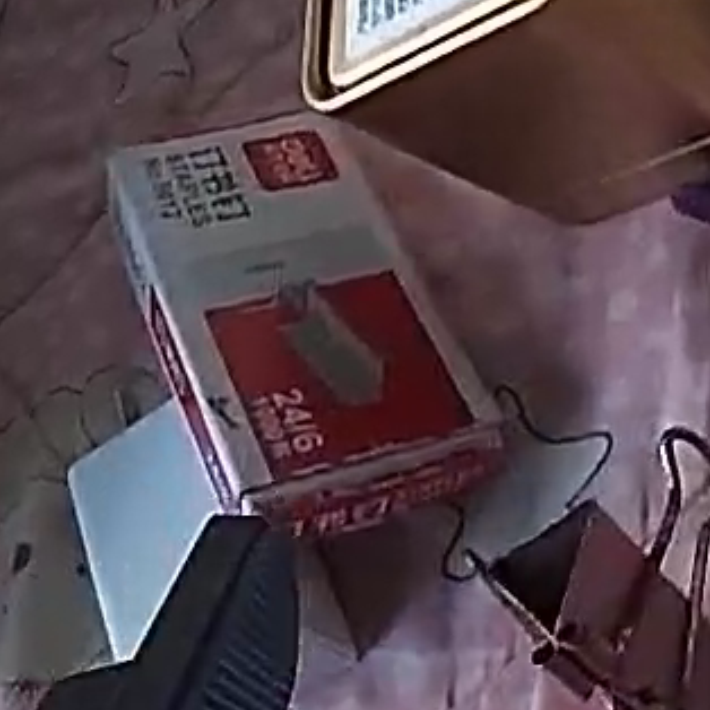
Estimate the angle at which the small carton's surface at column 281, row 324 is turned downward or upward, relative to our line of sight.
up by 41°
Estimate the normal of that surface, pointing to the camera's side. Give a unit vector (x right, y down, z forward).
[0.09, -0.63, -0.77]
